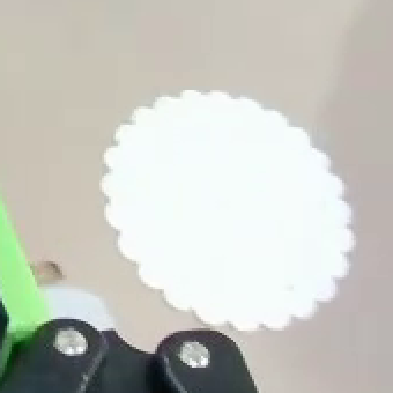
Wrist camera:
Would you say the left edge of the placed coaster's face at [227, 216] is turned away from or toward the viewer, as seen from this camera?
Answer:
Toward.
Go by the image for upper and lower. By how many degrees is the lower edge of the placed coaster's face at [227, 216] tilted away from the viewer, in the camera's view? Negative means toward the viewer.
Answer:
-36
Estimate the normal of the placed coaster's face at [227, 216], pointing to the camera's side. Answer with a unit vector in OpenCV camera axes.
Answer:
(0.36, -0.56, -0.74)
